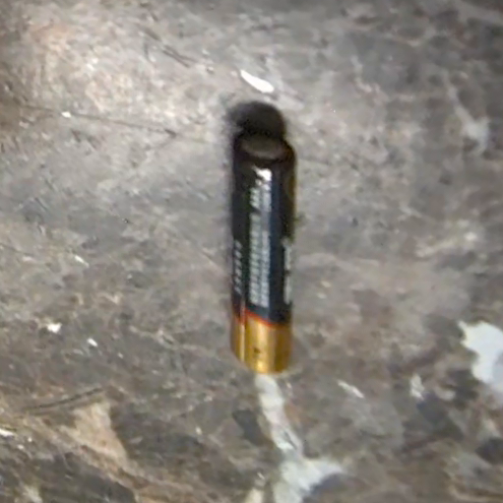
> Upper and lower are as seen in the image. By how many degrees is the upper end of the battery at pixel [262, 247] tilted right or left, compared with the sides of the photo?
0 degrees
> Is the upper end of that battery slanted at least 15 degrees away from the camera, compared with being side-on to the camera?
nope
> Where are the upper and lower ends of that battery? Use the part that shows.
[262, 132] and [262, 373]
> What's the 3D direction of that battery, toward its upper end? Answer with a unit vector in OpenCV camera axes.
[0.08, -0.79, -0.60]
